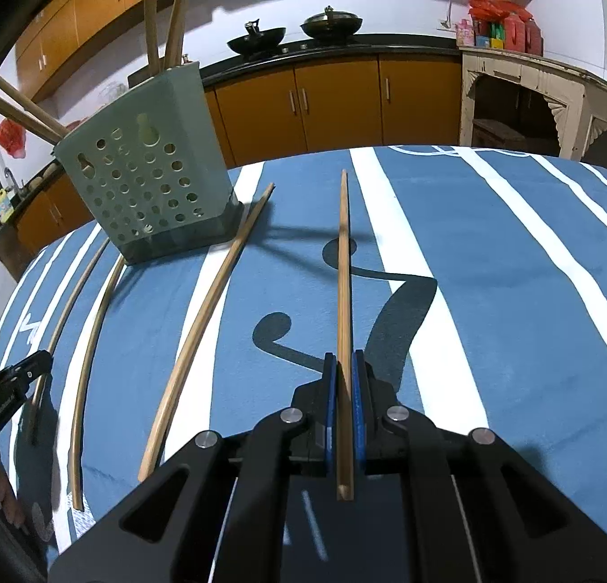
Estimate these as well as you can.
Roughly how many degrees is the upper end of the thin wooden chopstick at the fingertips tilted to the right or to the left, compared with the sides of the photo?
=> 0°
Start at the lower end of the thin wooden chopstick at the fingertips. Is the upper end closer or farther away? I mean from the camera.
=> farther away
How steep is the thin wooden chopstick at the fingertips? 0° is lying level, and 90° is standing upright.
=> 1°
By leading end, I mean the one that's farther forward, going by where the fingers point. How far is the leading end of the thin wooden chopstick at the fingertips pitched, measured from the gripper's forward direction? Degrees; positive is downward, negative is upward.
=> -34
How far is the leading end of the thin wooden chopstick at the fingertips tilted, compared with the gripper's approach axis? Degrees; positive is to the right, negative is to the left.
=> 0
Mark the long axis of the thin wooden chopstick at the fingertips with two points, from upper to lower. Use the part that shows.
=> [343, 170] and [345, 500]
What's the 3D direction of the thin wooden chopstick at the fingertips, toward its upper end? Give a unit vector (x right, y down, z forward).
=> [0.09, -0.75, 0.65]
